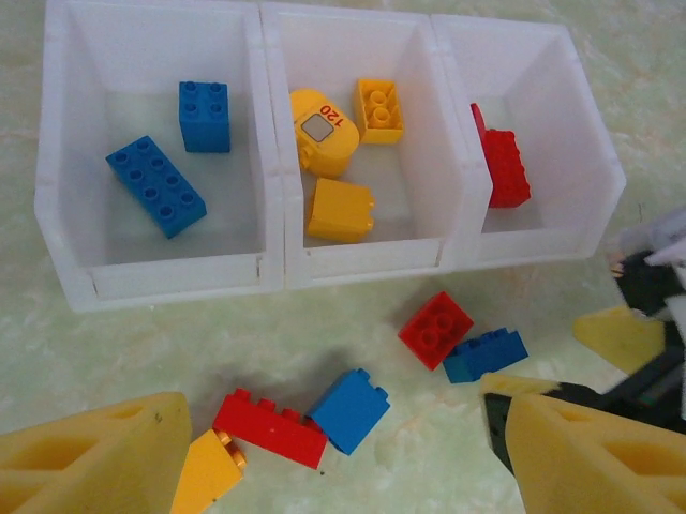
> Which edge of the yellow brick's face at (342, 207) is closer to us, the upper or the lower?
the lower edge
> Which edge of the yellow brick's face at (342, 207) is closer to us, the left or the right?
the left edge
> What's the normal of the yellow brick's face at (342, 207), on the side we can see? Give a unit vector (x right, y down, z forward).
[0.26, -0.29, -0.92]
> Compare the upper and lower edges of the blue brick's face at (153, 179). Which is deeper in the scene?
the upper edge
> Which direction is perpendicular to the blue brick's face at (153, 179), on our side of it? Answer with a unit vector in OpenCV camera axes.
[0.21, -0.29, -0.93]
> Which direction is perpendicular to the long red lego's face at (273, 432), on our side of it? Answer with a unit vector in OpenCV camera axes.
[0.20, -0.29, -0.93]
